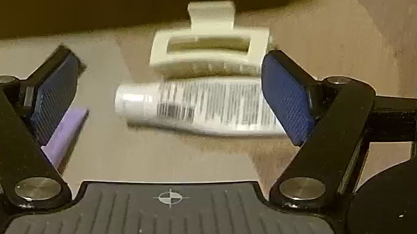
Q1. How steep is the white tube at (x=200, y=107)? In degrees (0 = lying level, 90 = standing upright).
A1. 14°.

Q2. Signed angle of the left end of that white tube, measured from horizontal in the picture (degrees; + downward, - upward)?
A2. -3

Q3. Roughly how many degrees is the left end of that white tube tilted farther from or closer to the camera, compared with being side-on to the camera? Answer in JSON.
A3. {"direction": "farther", "degrees": 5}

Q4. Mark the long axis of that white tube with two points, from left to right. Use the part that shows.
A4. (x=114, y=101) and (x=286, y=109)

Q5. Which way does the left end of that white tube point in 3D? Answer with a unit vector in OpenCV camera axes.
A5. x=-1.00, y=-0.05, z=0.06

